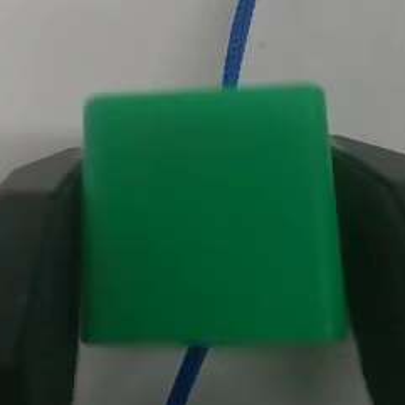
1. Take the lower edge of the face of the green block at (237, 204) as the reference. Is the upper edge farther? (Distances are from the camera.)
yes
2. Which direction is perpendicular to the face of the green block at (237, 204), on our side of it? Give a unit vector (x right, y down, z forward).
x=-0.02, y=-0.19, z=-0.98
